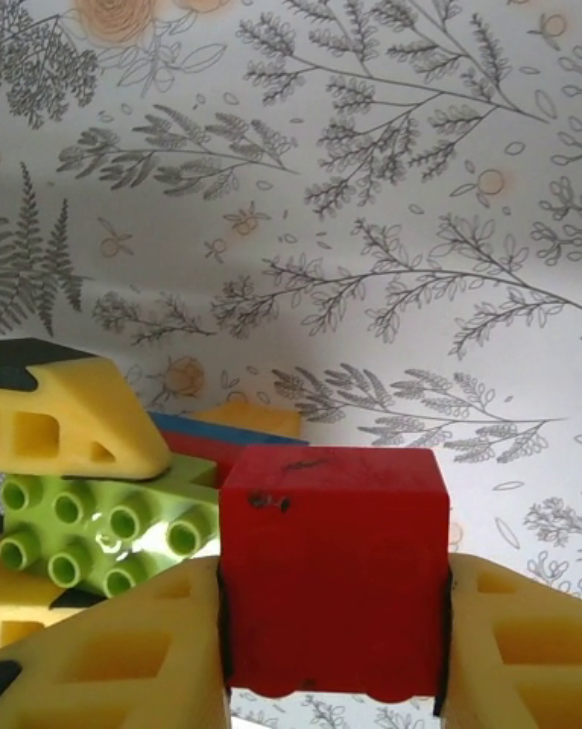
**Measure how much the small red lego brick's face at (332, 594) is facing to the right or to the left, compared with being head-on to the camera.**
2° to the left

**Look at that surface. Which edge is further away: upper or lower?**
the lower edge

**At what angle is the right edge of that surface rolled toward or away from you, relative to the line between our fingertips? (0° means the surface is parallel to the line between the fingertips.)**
3° toward me

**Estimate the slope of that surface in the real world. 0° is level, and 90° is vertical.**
13°

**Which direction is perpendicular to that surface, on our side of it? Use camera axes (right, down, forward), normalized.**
x=-0.10, y=0.15, z=-0.98

